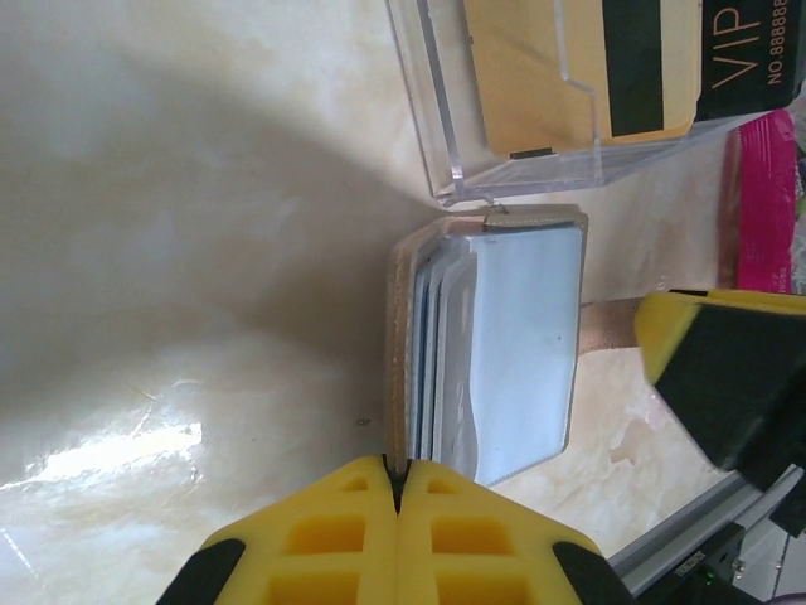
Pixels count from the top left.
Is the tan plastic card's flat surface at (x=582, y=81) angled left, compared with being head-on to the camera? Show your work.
Normal (right, down, forward): x=-0.50, y=0.45, z=-0.74
Result: yes
